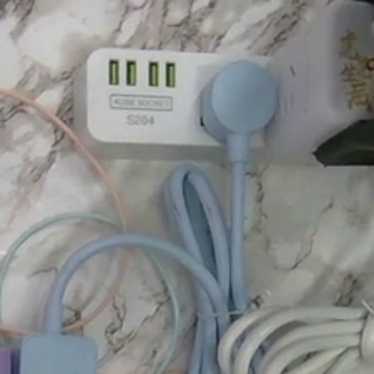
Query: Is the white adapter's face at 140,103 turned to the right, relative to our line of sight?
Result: yes
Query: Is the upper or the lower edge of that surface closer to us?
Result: the lower edge
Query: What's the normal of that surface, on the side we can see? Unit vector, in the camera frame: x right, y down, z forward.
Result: [0.35, -0.26, -0.90]
